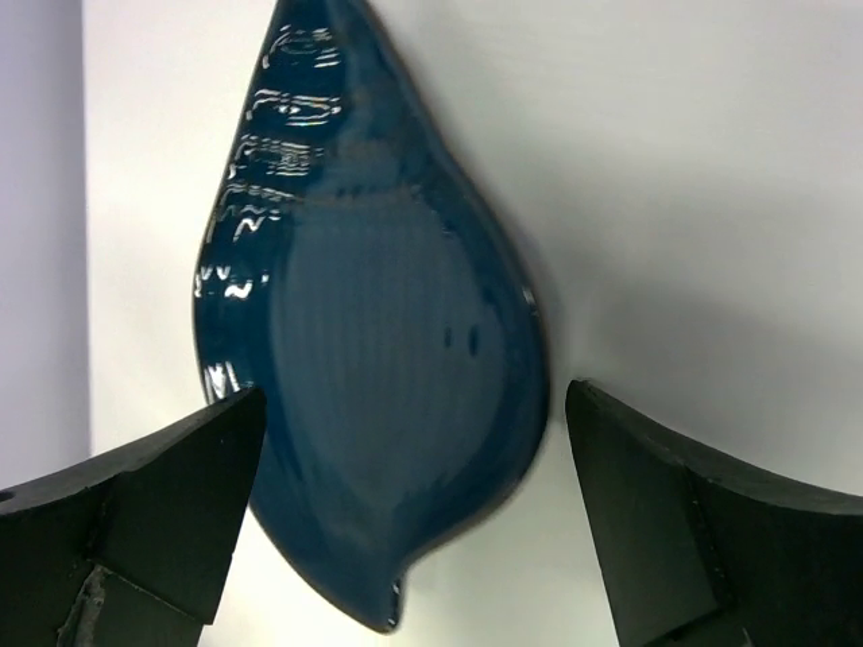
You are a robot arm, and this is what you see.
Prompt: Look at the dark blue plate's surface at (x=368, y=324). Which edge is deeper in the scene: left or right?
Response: the left edge

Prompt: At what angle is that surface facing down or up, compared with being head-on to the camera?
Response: down by 12 degrees

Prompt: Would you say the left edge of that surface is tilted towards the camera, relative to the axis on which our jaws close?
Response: no

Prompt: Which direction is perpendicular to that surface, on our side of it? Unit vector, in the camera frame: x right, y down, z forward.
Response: x=-0.53, y=0.16, z=-0.83

